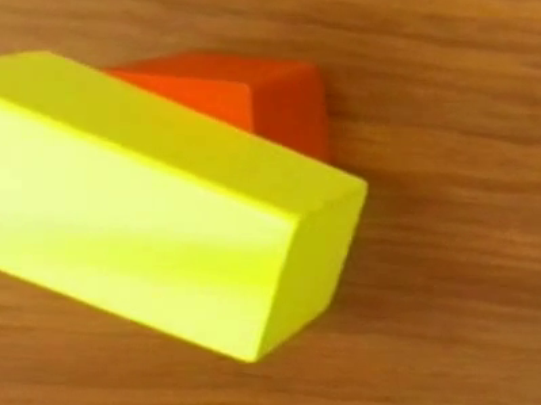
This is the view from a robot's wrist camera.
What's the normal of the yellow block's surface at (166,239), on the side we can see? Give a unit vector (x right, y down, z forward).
x=-0.47, y=0.30, z=-0.83
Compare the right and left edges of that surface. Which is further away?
The left edge.
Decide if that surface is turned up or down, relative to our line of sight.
Down.
